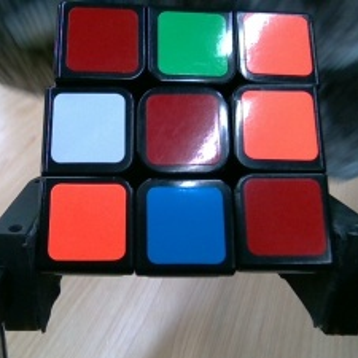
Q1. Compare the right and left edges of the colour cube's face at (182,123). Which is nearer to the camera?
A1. Left

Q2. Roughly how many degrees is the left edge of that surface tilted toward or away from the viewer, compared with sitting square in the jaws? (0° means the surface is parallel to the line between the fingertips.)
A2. 0°

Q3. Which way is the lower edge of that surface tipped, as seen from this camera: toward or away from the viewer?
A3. Toward

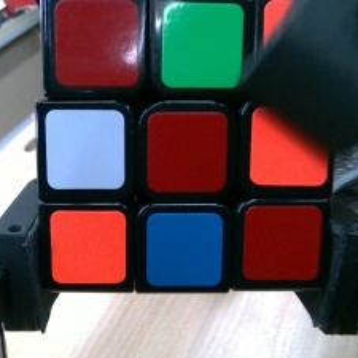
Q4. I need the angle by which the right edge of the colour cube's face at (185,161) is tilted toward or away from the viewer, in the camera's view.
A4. Away by 6°

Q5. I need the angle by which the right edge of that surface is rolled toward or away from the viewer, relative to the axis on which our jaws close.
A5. Toward by 3°

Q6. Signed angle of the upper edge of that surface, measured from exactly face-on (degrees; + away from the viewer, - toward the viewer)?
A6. -6

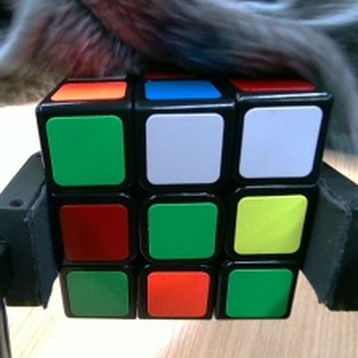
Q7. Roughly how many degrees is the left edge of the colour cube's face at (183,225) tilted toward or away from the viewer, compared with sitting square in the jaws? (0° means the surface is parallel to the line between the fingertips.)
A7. Away by 2°

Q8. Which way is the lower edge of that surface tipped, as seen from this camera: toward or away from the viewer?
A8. Away

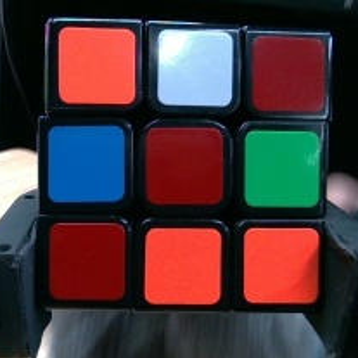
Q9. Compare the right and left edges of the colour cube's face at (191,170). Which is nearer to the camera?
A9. Left

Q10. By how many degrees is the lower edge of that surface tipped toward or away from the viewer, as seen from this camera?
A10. Toward by 1°

